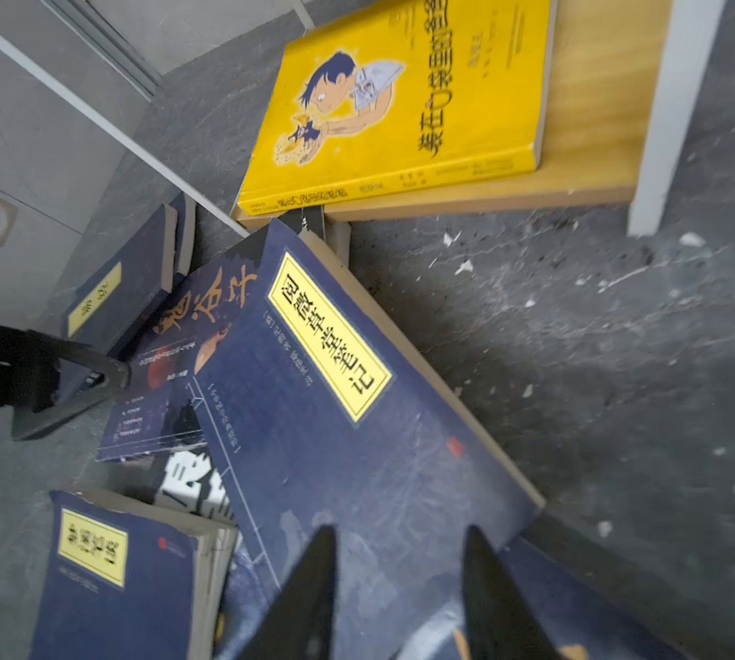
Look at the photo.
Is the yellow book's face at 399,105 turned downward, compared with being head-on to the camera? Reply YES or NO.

NO

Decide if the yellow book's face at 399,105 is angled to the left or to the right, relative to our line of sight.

left

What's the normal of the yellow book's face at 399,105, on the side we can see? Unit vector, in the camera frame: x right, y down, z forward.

[-0.53, -0.33, -0.78]

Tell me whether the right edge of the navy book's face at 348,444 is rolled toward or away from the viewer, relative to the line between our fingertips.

toward

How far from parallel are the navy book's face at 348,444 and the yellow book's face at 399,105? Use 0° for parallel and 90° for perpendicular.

10 degrees

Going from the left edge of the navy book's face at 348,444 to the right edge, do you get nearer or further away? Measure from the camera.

nearer

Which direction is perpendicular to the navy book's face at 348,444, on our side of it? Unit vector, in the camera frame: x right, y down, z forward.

[-0.56, -0.17, -0.81]

